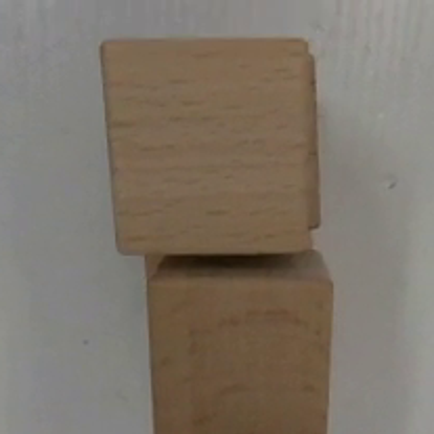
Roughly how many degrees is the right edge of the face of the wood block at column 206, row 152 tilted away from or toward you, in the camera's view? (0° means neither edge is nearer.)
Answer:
3° toward me
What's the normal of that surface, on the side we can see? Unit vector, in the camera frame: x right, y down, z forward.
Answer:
(-0.04, 0.09, -0.99)
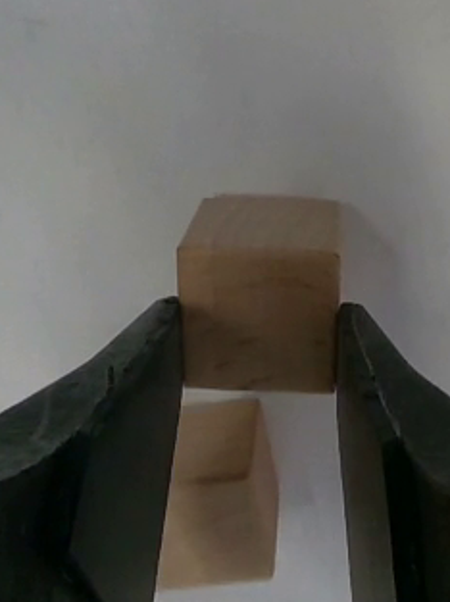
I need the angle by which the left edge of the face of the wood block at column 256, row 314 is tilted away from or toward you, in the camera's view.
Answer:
5° away from me
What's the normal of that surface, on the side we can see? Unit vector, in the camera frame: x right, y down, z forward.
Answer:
(-0.12, 0.43, -0.89)
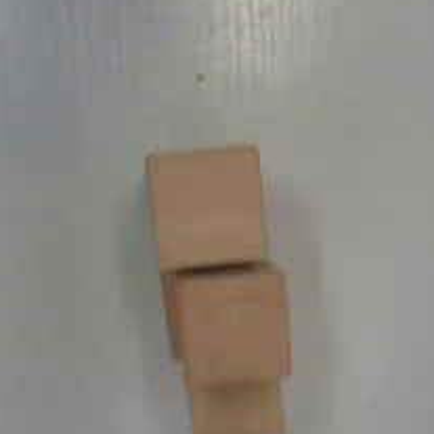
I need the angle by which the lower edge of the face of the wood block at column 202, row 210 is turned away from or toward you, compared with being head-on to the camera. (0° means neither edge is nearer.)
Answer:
1° away from me
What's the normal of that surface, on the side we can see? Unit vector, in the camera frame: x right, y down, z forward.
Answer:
(0.08, 0.03, -1.00)
